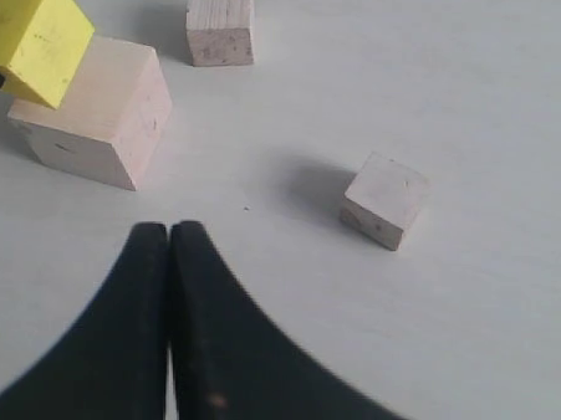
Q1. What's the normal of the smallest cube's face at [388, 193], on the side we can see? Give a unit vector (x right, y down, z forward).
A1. [-0.02, -0.38, -0.93]

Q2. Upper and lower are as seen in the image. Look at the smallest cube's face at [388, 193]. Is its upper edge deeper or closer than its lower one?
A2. deeper

